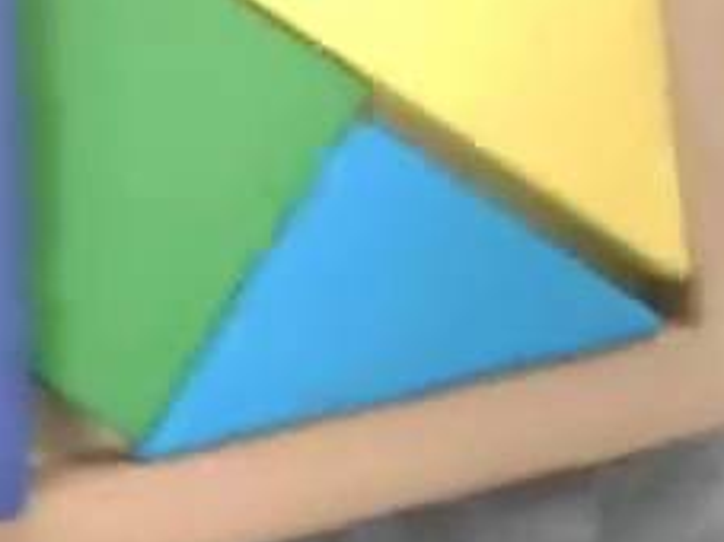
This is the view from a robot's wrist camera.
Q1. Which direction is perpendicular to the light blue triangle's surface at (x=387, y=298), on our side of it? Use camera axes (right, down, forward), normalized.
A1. (0.37, 0.14, -0.92)

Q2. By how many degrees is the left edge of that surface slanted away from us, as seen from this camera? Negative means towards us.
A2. -23

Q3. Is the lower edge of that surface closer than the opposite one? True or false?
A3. false

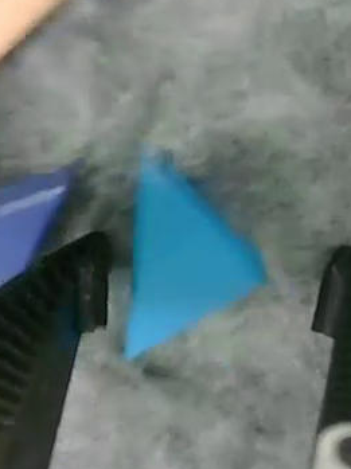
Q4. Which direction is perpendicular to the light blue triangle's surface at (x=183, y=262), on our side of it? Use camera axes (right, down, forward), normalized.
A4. (-0.05, 0.57, -0.82)

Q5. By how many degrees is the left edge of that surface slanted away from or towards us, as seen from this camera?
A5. 3 degrees away from us

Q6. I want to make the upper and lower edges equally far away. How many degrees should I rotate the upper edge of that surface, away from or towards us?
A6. turn it 37 degrees away from us

